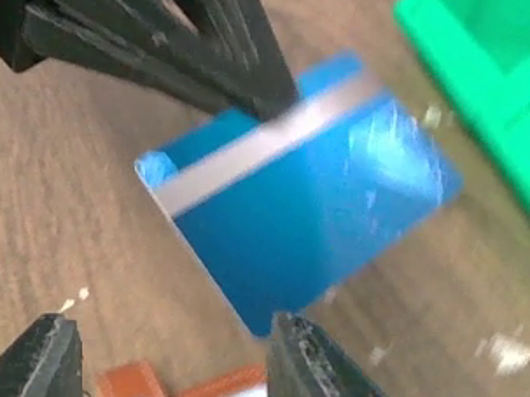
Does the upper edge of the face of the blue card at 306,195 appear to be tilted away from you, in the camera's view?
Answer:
yes
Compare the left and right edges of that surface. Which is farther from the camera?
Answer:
the right edge
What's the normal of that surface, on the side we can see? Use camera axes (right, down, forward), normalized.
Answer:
(0.37, -0.37, -0.85)
